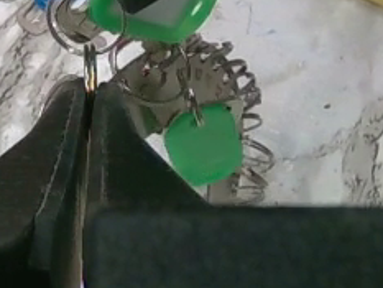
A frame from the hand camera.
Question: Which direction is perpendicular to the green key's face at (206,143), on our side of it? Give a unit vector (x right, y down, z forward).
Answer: (0.00, 0.17, -0.99)

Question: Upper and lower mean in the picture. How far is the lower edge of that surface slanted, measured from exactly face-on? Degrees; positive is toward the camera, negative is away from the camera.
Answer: -10

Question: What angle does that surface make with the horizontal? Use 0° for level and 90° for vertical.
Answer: 34°

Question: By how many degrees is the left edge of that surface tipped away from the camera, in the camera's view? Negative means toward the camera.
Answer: -1

